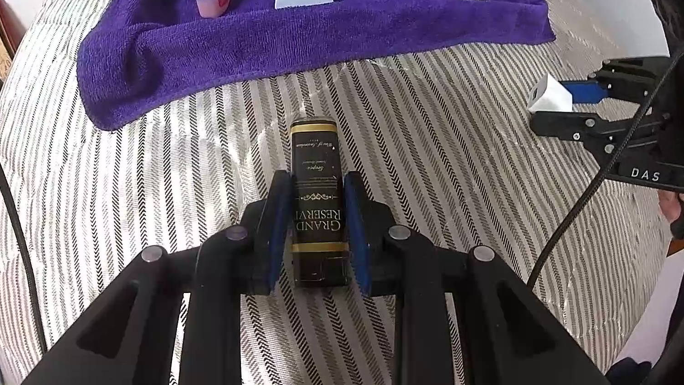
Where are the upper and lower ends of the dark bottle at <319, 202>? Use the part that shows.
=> <316, 117> and <322, 287>
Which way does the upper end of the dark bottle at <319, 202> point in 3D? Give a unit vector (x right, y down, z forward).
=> [-0.07, -0.98, 0.20]
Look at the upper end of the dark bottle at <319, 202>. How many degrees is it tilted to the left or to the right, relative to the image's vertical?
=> 2 degrees left.
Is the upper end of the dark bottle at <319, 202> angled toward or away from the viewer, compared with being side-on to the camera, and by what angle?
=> 11 degrees away.
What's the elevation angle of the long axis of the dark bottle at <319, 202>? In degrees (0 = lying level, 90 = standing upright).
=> 4 degrees.
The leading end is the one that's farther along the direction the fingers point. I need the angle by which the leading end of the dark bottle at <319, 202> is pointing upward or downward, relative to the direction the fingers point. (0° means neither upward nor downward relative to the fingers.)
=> 46 degrees up.
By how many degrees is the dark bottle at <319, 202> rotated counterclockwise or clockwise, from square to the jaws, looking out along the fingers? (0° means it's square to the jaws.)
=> 3 degrees CCW.
